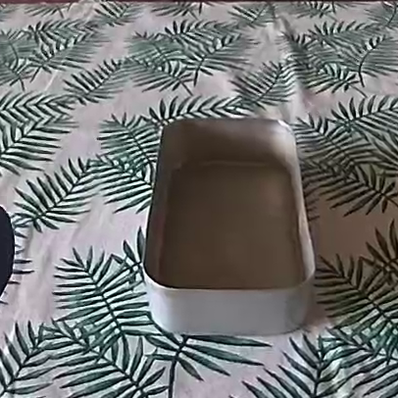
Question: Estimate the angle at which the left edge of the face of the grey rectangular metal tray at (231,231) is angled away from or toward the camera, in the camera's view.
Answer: 0°.

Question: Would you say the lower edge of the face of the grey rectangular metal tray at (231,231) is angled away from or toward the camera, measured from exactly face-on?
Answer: Toward the camera.

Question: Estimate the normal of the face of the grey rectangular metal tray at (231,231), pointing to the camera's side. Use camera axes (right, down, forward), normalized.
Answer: (-0.04, -0.72, -0.69)

